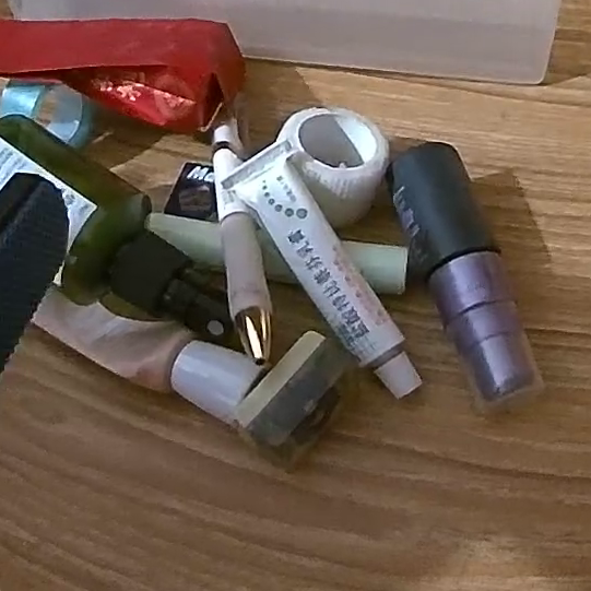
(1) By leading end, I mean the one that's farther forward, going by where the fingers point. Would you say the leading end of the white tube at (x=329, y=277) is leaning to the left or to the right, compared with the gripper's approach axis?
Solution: Left.
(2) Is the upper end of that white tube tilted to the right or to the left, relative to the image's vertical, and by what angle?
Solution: Left by 35 degrees.
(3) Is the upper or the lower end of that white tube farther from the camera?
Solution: Upper.
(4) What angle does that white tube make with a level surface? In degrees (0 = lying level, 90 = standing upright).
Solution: 17 degrees.
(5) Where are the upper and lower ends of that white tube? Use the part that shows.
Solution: (x=250, y=158) and (x=412, y=392)
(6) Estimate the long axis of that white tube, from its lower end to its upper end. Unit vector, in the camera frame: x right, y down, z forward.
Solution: [-0.52, -0.83, 0.20]
